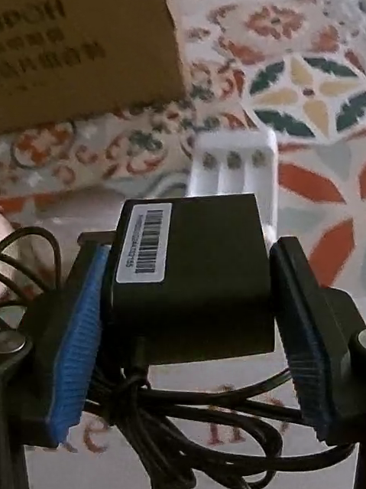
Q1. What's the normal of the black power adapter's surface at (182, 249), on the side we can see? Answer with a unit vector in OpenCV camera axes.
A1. x=-0.02, y=-0.71, z=-0.71

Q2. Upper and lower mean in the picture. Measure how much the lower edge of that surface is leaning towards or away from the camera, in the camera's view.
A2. 44 deg towards the camera

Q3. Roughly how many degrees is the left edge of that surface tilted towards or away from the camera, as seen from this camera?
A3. 2 deg away from the camera

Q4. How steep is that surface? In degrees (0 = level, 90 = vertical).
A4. 14 deg

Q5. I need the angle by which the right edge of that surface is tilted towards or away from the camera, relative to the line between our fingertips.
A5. 1 deg towards the camera

